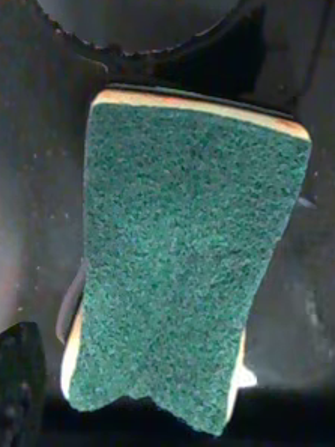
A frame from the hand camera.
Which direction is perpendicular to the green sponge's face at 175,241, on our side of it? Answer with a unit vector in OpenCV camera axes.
(-0.04, 0.38, -0.92)
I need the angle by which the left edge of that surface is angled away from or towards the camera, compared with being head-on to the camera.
Away by 2°
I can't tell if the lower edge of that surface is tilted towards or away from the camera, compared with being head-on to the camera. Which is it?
Away
